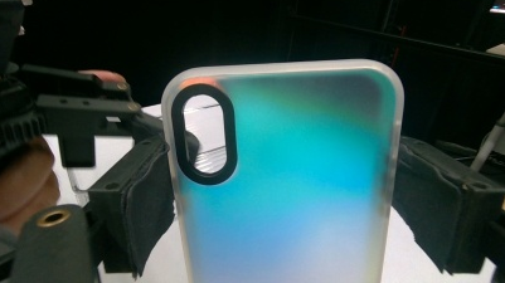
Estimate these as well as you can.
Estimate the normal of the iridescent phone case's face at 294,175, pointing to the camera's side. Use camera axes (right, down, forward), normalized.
[-0.03, 0.33, -0.94]

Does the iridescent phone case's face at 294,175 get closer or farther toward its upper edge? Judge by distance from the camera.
Closer

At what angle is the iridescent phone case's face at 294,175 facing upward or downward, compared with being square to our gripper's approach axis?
Upward by 1°

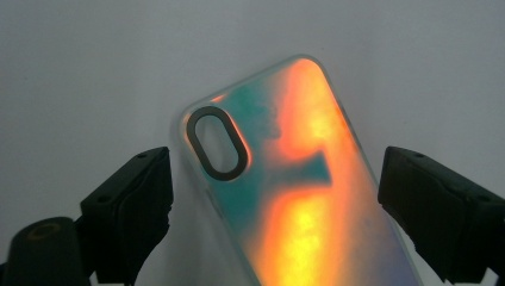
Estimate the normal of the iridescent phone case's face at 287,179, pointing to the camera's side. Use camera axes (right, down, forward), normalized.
[0.18, 0.01, -0.98]

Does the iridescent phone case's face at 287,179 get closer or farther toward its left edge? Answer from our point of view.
Closer

